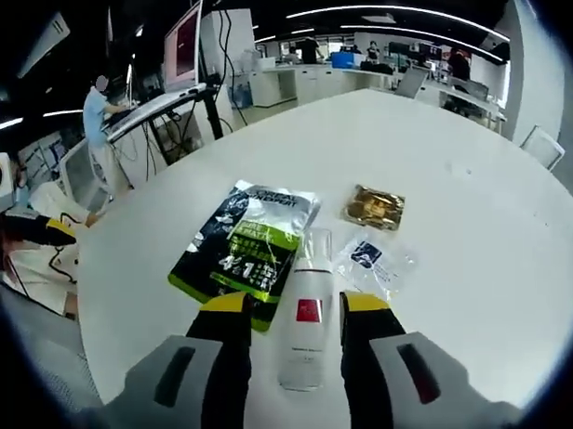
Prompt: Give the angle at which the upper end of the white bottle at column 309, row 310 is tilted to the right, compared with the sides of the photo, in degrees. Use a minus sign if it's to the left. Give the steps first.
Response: Ends: upper column 315, row 228; lower column 299, row 390
Result: 6

